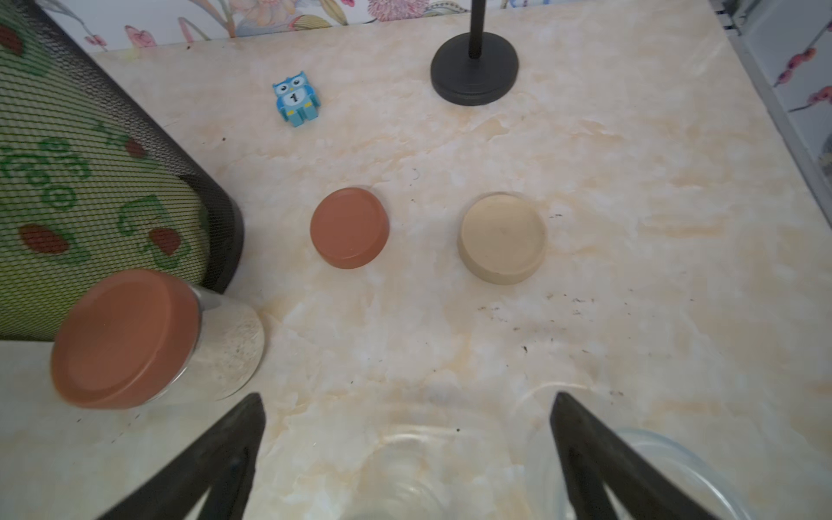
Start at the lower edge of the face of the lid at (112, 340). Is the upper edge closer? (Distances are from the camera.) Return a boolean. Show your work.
Normal (right, down, forward): x=-0.04, y=-0.37, z=-0.93
Result: False

